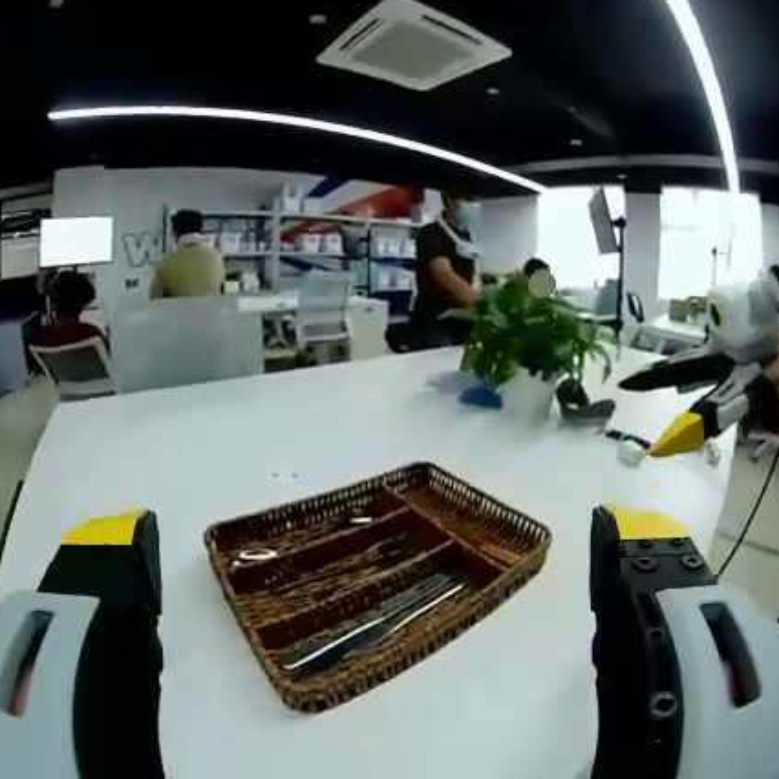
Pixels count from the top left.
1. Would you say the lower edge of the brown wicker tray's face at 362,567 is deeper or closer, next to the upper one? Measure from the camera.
closer
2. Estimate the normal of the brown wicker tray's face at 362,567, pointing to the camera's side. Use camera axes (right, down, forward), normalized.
(0.04, -0.94, -0.33)
